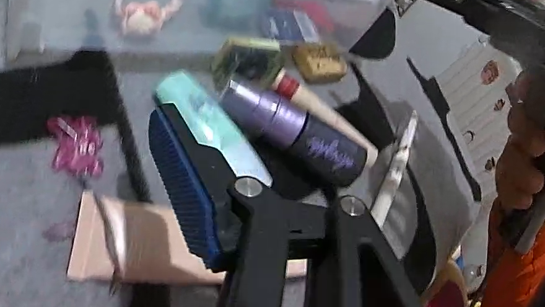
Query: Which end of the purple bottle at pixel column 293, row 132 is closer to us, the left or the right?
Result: The left end.
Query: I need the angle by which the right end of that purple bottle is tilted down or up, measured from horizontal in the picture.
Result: Down by 31 deg.
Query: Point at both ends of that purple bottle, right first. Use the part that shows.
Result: column 360, row 173 and column 224, row 90
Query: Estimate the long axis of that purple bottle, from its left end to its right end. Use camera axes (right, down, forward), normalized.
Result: (0.83, 0.51, 0.23)
